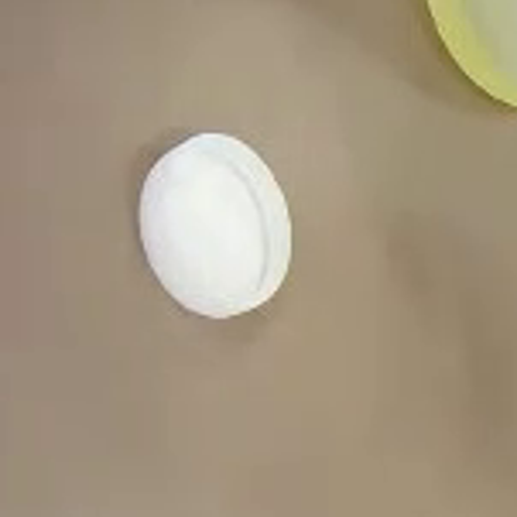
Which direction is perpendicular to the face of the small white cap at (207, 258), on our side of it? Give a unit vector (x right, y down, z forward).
(0.62, -0.23, -0.75)
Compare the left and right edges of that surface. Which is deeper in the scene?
Right.
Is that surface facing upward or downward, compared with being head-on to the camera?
Up.
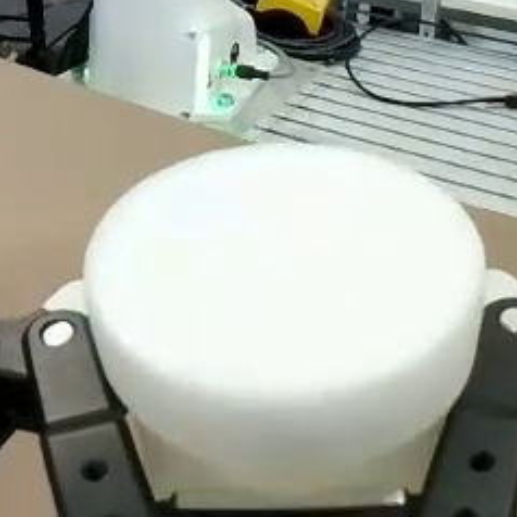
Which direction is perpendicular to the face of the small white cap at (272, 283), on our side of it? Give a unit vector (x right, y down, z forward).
(-0.09, -0.74, -0.66)
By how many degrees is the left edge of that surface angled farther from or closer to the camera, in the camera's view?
Farther by 7 deg.
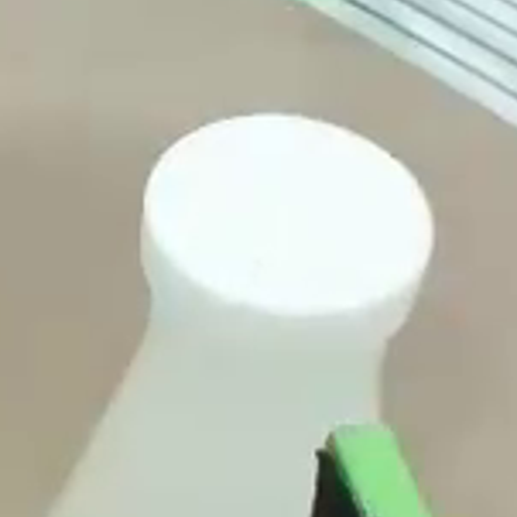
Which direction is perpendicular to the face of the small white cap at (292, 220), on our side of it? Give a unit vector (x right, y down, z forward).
(0.10, -0.73, -0.68)
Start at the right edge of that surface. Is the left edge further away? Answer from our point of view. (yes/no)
No.
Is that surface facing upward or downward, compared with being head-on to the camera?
Up.
